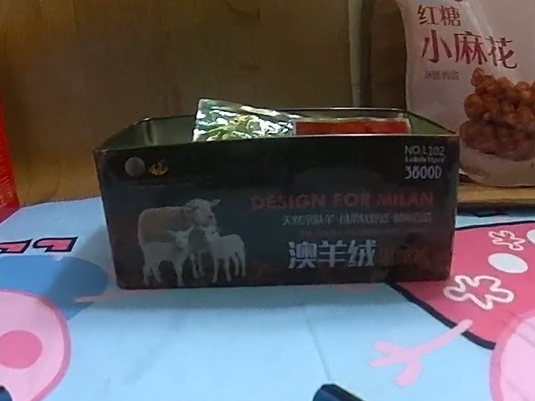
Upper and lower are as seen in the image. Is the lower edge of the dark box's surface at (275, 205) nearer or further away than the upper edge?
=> Further away
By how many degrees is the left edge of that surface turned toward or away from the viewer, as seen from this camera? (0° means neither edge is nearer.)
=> Toward the viewer by 2°
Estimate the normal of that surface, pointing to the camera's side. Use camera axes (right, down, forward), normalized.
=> x=0.03, y=0.29, z=-0.96
